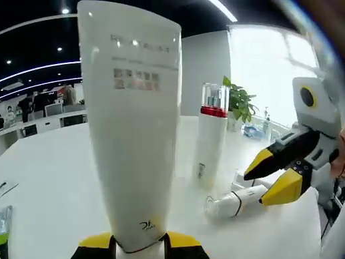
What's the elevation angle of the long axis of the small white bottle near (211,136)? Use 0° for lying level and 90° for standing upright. 87 degrees.
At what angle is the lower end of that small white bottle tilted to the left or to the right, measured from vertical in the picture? To the left by 7 degrees.
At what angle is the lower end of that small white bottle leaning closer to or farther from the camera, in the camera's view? Farther from the camera by 10 degrees.
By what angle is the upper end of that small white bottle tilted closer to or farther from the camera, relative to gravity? Farther from the camera by 3 degrees.
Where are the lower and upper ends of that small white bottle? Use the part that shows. (201,187) and (214,84)
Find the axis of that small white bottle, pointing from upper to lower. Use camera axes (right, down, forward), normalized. [-0.07, 0.99, 0.15]
